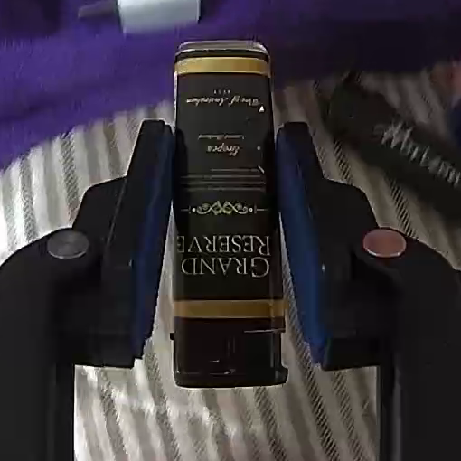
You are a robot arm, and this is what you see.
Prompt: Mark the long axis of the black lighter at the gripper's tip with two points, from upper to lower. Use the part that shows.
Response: (225, 42) and (225, 387)

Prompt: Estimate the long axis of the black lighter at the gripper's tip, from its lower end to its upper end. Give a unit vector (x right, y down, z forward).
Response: x=0.00, y=-1.00, z=0.06

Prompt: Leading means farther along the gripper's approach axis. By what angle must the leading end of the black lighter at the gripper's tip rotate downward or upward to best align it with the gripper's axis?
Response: Turn it downward by 47°.

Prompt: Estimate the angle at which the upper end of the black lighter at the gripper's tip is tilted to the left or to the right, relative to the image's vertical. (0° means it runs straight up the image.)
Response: 0°.

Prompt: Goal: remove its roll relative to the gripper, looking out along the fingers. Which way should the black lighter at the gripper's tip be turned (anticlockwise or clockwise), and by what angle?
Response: 0°.

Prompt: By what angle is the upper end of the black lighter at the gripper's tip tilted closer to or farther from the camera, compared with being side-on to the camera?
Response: Farther from the camera by 6°.

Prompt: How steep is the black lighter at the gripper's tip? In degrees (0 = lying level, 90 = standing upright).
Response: 6°.

